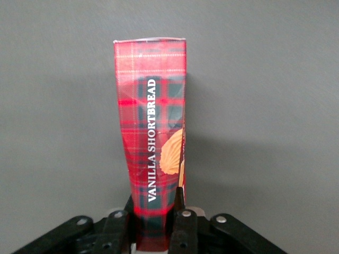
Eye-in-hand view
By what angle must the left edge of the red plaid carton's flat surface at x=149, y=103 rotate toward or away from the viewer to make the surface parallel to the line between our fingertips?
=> Turn it 1 deg away from the viewer
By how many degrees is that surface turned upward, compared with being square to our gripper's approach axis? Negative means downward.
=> -5
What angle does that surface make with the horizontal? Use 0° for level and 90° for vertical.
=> 5 deg
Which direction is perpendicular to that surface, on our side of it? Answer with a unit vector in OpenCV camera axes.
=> (0.02, 0.23, -0.97)
